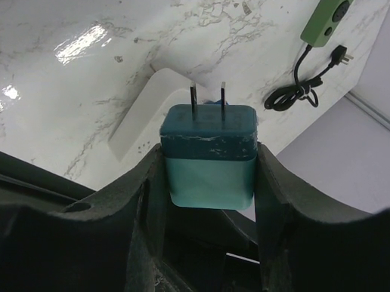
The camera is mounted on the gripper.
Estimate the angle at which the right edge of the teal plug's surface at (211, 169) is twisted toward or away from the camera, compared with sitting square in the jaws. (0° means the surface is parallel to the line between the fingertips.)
6° toward
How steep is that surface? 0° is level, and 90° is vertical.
49°
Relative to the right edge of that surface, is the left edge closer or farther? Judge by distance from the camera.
Farther
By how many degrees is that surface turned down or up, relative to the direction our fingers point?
20° up
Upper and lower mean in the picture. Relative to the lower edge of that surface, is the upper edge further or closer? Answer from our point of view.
Closer
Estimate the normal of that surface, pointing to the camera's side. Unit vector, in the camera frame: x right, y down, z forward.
[-0.17, 0.60, -0.78]
